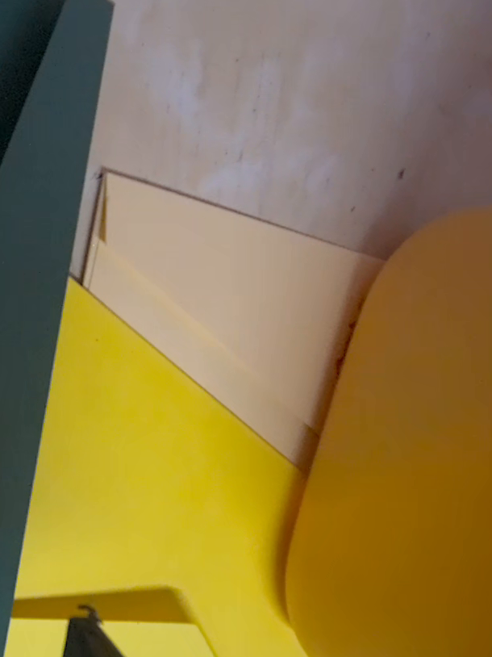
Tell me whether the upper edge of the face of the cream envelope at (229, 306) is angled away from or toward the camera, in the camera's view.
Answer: Toward
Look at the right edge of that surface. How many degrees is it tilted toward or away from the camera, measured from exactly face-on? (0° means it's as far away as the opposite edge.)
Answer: Away by 52 degrees
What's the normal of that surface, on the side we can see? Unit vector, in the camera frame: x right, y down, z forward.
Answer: (0.80, 0.15, -0.59)
